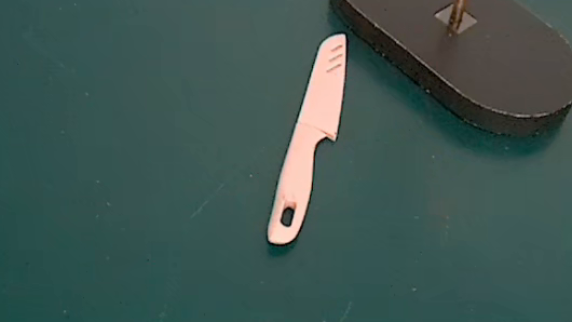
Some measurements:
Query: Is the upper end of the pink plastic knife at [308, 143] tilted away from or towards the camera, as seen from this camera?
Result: Away from the camera
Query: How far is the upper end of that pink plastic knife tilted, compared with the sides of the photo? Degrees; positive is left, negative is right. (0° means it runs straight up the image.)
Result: -17
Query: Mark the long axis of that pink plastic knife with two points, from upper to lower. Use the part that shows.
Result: [341, 34] and [276, 245]
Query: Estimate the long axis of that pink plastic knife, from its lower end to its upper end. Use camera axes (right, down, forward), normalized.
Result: [0.24, -0.67, 0.70]
